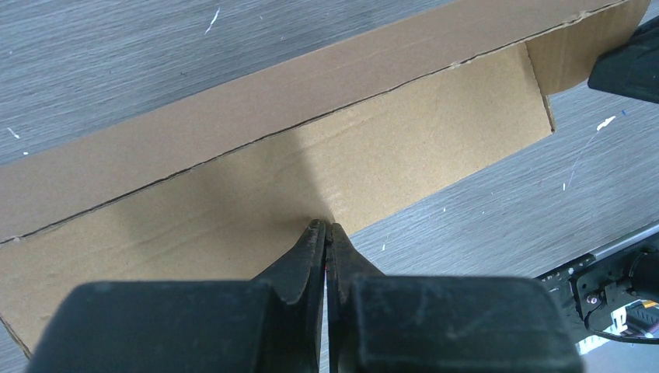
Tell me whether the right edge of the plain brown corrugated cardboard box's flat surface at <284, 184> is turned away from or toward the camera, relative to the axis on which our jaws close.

Away from the camera.

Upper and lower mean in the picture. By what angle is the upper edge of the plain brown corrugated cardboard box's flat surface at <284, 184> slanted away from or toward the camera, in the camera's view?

Toward the camera by 8 degrees.

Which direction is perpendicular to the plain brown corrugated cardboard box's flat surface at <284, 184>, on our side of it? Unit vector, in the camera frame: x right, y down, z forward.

[0.22, 0.14, -0.96]

